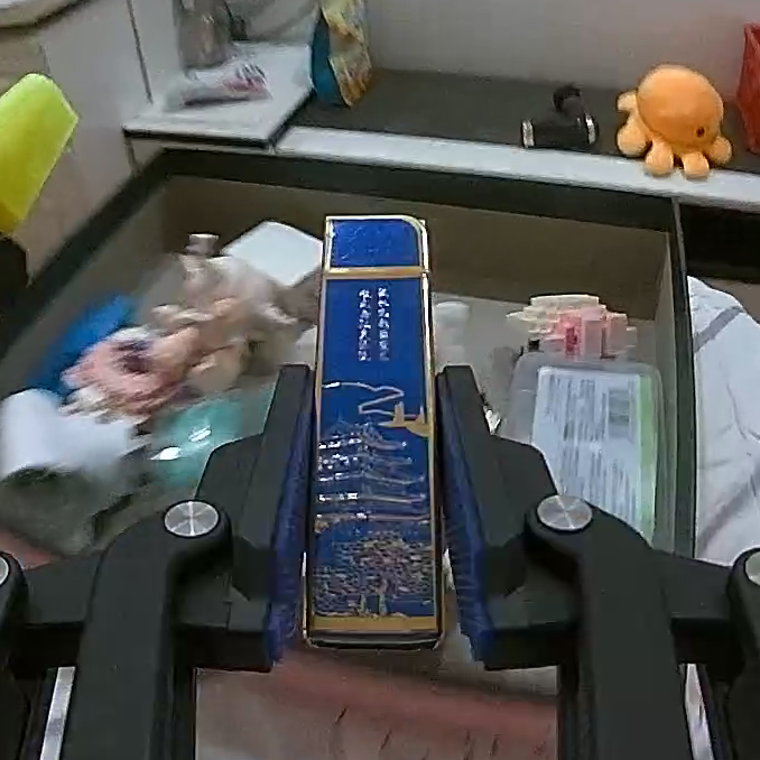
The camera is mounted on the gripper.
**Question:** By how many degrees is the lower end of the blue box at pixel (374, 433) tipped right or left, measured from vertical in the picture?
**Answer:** 2° left

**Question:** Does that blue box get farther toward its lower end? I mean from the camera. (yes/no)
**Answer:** no

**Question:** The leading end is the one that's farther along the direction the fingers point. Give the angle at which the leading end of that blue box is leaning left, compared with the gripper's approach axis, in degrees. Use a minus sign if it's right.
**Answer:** -3

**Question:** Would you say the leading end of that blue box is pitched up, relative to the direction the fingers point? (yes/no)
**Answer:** yes

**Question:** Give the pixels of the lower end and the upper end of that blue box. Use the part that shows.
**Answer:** (365, 648) and (382, 216)

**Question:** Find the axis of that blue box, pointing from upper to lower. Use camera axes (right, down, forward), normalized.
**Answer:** [-0.03, 0.88, -0.47]

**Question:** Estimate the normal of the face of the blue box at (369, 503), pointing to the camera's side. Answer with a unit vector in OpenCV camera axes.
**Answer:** [-0.02, -0.44, -0.90]

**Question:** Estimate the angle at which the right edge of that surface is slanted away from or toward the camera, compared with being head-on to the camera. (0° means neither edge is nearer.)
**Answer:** 2° toward

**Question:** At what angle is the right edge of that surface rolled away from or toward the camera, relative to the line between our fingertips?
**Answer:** 2° toward

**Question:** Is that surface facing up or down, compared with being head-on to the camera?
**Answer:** up

